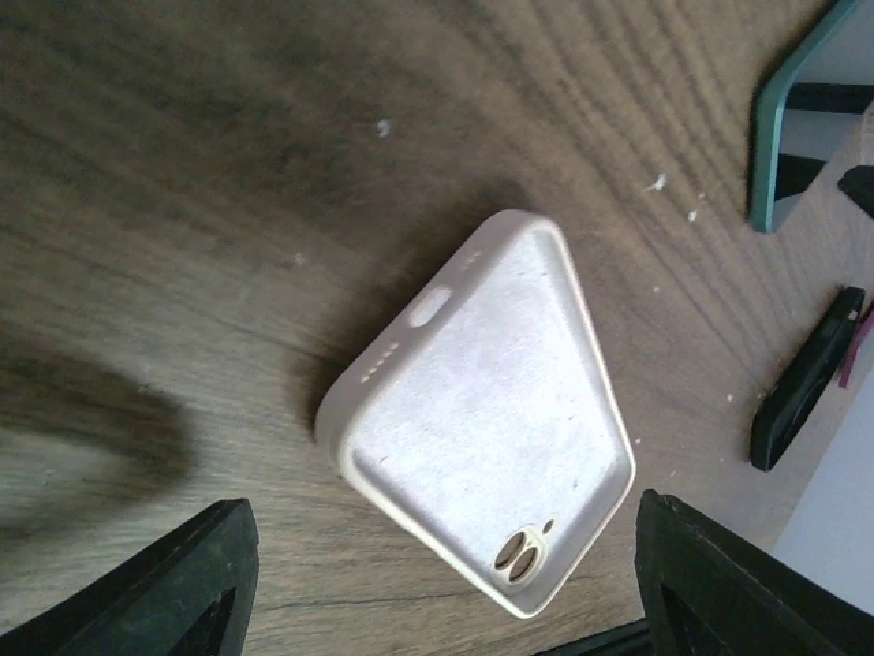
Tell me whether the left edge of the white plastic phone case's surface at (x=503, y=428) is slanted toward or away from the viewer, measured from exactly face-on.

toward

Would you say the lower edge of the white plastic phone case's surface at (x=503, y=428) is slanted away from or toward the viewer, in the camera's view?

away

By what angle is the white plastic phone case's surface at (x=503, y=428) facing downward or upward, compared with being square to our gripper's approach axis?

4° down

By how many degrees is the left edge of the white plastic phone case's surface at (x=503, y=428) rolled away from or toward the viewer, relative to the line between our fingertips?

40° toward

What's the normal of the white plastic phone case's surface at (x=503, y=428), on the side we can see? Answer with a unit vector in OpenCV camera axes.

x=0.63, y=0.35, z=-0.69

